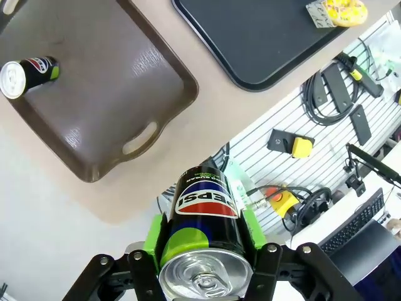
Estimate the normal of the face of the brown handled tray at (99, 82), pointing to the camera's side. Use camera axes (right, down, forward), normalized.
(0.15, 0.42, -0.90)

